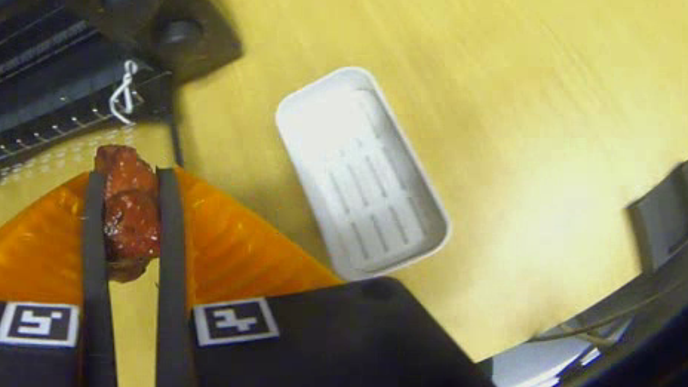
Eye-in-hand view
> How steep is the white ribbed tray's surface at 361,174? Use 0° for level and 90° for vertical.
7°
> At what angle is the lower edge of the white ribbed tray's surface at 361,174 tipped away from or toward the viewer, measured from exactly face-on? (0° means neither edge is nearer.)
7° toward
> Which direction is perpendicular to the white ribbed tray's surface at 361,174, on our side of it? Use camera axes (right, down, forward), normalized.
(-0.11, -0.09, -0.99)
